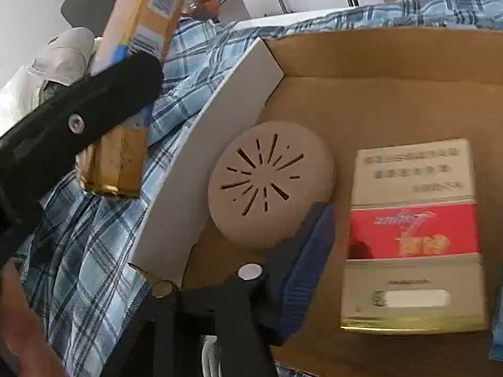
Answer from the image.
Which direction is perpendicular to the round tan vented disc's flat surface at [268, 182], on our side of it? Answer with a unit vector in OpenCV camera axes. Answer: x=-0.47, y=-0.46, z=-0.75
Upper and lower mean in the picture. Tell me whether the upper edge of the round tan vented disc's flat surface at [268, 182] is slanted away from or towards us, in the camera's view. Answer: Away from us.
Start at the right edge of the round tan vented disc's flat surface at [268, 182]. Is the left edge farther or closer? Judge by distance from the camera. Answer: Farther.
